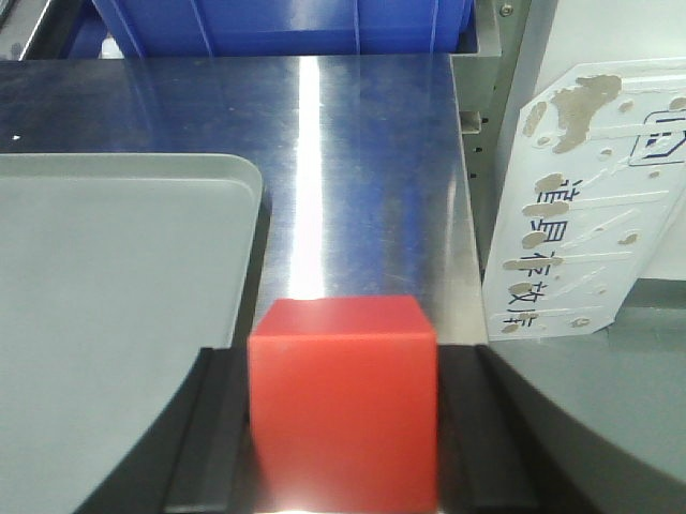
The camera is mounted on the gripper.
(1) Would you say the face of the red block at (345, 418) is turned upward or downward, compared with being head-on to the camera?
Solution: downward
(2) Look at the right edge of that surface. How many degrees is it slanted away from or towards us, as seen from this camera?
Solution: 3° away from us
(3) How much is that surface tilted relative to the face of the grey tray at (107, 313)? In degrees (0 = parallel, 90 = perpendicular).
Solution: 46°
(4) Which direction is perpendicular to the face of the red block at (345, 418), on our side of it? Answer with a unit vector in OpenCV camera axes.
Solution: (0.04, 0.18, -0.98)
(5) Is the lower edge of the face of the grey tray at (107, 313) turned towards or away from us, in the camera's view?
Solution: towards us
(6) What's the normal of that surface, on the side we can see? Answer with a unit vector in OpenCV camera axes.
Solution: (-0.04, -0.58, -0.81)
